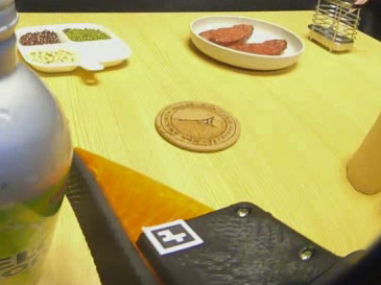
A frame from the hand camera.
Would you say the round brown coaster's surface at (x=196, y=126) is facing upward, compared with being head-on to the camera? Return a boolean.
True
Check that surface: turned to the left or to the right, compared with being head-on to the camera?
Right
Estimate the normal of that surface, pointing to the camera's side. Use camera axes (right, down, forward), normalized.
[0.18, -0.72, -0.67]
